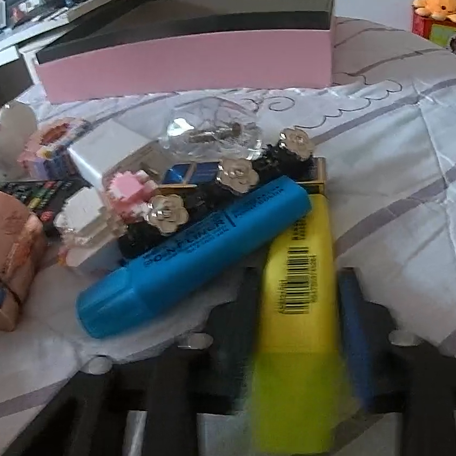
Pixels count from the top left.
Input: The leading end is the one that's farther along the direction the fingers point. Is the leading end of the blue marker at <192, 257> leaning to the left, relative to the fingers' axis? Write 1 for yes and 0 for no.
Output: 0
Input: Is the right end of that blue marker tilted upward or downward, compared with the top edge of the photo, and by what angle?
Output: Up by 31°.
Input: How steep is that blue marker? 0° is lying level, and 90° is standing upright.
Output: 5°.
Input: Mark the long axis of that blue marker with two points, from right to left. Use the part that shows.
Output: <305, 190> and <81, 324>
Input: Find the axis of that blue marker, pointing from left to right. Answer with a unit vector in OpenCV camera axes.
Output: (0.86, -0.51, 0.10)
